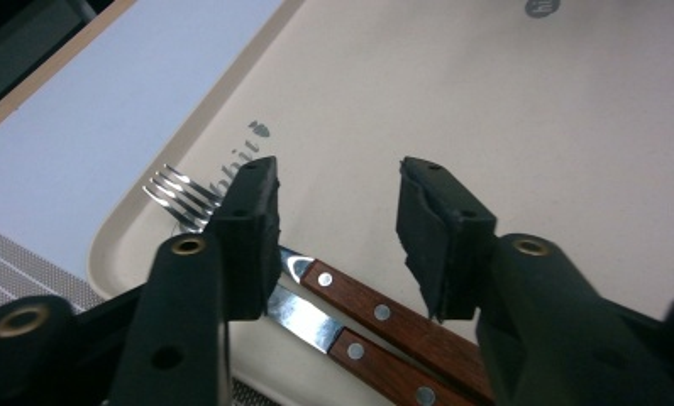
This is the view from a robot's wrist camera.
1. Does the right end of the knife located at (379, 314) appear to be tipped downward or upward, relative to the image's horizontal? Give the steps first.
Ends: right (501, 387); left (278, 253)
Result: Down
